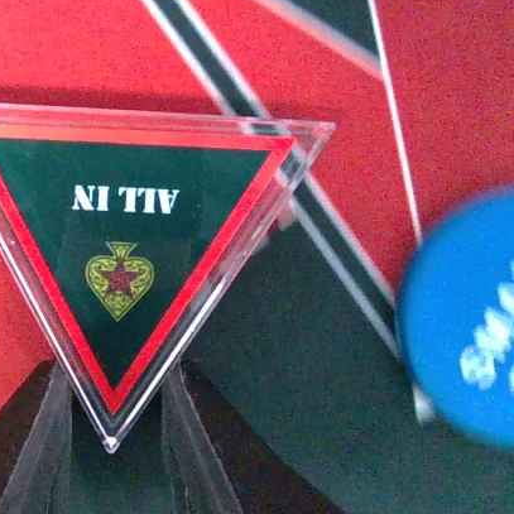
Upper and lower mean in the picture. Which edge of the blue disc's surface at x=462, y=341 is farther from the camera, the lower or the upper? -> Lower.
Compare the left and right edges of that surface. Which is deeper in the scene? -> Right.
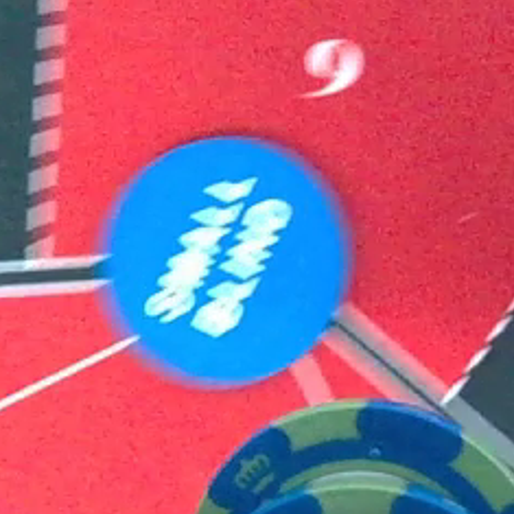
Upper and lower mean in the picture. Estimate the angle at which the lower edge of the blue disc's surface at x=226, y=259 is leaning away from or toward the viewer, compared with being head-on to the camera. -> 8° toward.
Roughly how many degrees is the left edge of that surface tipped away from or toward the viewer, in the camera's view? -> 8° away.
